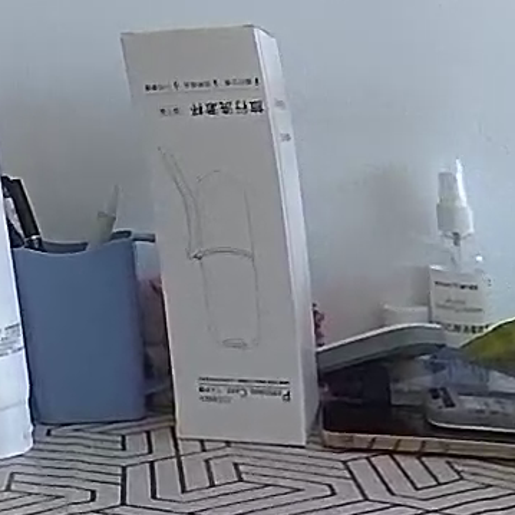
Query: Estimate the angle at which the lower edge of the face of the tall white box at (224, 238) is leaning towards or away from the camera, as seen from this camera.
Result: 6 deg away from the camera
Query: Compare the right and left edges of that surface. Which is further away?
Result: the left edge
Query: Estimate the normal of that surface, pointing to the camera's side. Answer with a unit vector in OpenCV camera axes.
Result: (-0.16, 0.12, -0.98)
